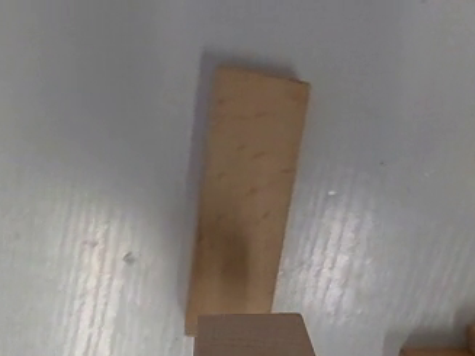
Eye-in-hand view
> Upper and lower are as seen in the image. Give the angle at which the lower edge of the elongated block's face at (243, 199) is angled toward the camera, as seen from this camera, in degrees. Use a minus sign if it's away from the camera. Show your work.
Normal (right, down, forward): [0.07, 0.13, -0.99]
Result: -9
